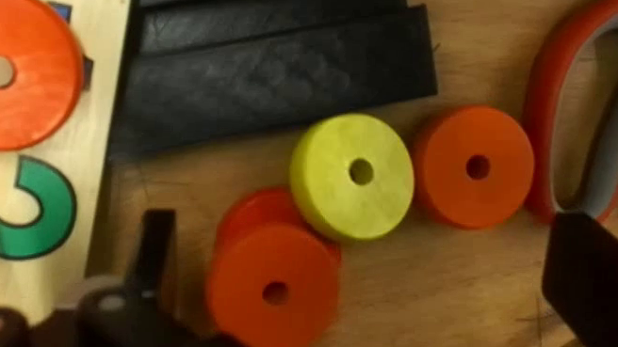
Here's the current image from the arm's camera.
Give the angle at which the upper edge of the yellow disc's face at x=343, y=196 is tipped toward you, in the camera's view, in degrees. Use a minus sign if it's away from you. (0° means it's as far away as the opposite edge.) -4
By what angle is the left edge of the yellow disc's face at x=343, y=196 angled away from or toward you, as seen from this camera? 22° toward me.
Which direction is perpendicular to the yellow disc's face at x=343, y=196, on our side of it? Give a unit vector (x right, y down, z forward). [0.33, -0.09, -0.94]
